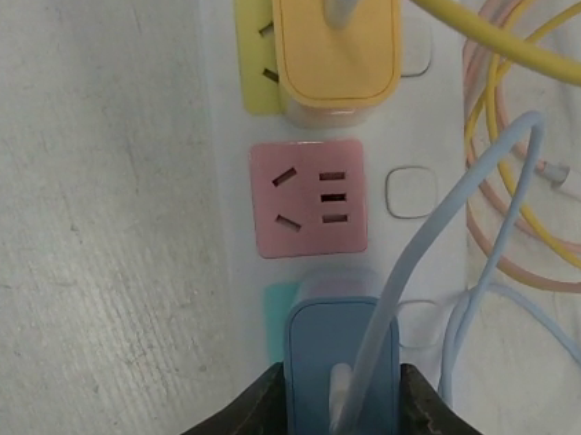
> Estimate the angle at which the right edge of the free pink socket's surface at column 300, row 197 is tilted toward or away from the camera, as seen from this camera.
1° toward the camera
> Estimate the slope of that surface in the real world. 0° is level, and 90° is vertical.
3°
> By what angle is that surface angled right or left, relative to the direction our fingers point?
8° right
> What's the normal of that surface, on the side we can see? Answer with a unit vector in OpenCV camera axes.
[-0.04, 0.01, -1.00]
